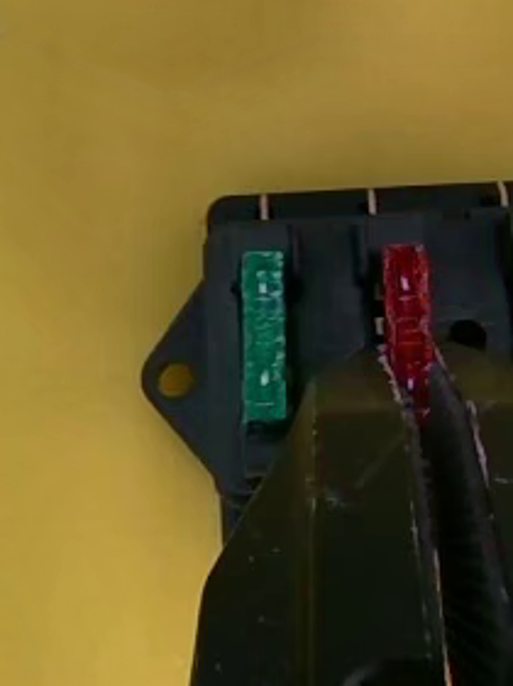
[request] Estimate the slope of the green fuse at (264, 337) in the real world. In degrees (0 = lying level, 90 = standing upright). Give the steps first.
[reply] Ends: lower (266, 423); upper (262, 252)
Axis, upper to lower (right, down, forward): (0.03, 1.00, -0.09)
Up: (-0.01, -0.16, -0.99)
Result: 4°.
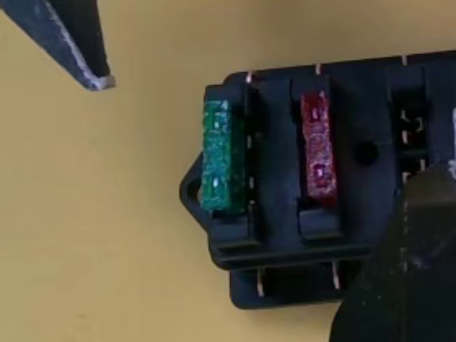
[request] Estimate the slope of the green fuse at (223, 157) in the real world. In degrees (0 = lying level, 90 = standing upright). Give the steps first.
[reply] Ends: upper (223, 101); lower (222, 213)
Axis, lower to upper (right, down, forward): (0.00, -0.98, 0.22)
Up: (-0.26, -0.19, -0.95)
Result: 1°.
